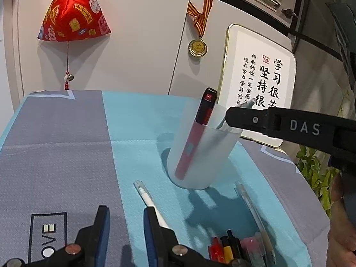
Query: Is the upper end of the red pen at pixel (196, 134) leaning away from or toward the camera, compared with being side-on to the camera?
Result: Toward.
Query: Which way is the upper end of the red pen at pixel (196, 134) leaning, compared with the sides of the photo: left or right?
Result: Right.
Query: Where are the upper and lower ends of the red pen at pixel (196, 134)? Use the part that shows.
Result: (212, 89) and (177, 178)
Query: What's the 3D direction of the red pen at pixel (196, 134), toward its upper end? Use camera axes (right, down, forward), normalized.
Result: (0.27, -0.79, -0.55)
